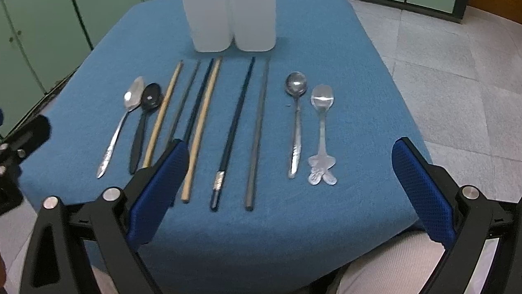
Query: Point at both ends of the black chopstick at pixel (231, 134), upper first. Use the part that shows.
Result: (254, 57) and (212, 211)
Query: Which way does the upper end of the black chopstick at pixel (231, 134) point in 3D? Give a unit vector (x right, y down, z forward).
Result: x=0.14, y=-0.82, z=0.55
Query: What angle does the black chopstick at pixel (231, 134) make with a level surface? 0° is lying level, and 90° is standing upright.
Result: 1 degree.
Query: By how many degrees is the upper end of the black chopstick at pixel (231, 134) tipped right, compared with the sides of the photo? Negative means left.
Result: 15
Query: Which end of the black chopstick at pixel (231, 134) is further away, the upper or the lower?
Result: The upper end.
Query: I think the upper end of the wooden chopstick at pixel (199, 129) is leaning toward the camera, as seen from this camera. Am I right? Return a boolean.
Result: False
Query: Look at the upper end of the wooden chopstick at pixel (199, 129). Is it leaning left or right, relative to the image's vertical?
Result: Right.
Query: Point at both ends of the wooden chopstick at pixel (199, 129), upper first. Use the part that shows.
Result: (219, 56) and (184, 202)
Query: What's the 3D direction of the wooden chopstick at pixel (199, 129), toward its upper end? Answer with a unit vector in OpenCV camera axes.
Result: x=0.03, y=-0.83, z=0.56
